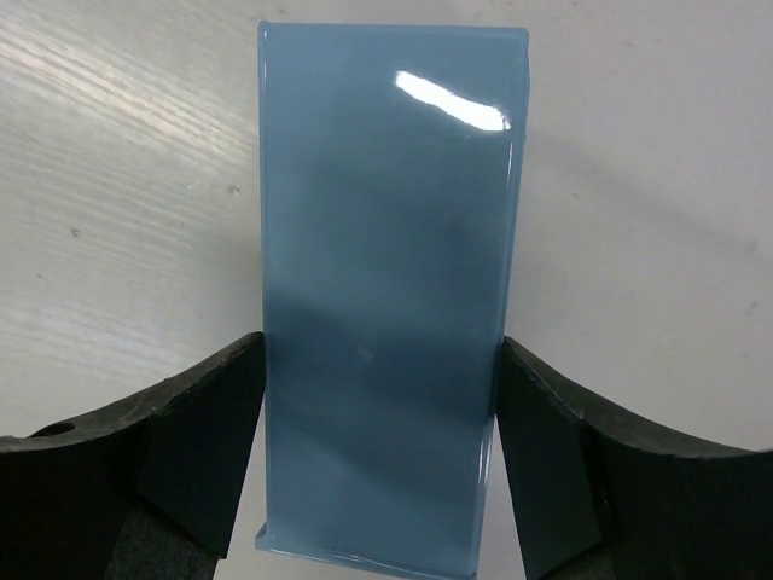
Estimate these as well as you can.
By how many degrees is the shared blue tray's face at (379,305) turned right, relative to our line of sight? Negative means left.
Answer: -9
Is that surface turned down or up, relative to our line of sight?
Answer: down
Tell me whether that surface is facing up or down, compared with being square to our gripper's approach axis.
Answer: up
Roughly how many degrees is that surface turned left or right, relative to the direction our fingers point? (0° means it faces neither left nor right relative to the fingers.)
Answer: left by 8°
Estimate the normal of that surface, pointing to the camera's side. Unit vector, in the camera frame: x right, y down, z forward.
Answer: x=-0.14, y=0.21, z=-0.97
